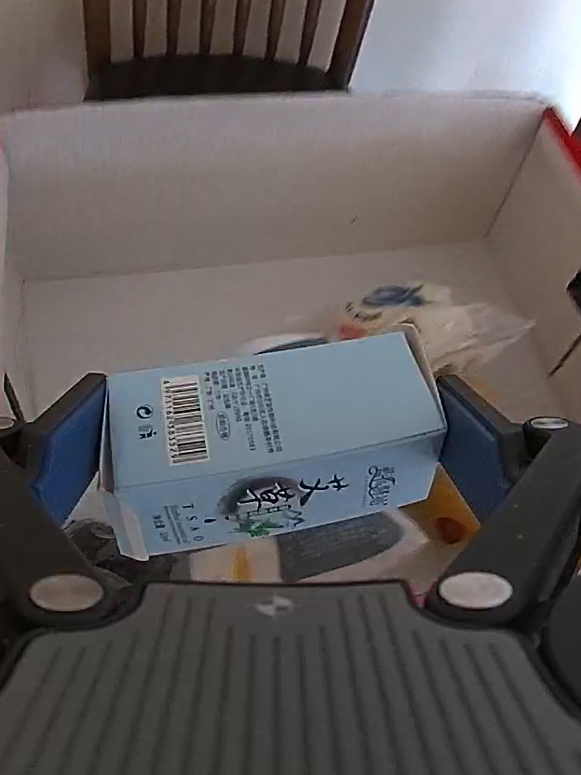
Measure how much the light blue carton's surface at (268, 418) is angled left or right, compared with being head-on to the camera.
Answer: 2 degrees left
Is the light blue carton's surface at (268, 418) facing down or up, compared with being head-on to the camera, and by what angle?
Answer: 32 degrees up
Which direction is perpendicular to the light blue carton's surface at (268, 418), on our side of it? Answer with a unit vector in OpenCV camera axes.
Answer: (-0.01, -0.56, -0.83)
